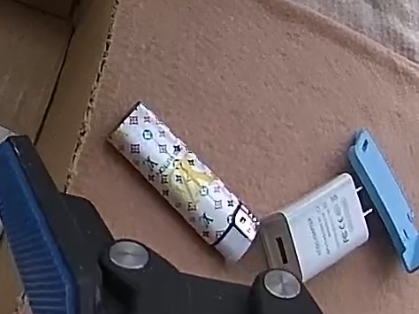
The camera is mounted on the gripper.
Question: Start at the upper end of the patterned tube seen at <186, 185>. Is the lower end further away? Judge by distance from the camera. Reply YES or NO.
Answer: YES

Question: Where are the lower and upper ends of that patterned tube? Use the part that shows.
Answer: <247, 250> and <122, 120>

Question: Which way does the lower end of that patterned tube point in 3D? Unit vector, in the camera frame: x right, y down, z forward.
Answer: x=0.71, y=0.68, z=0.17

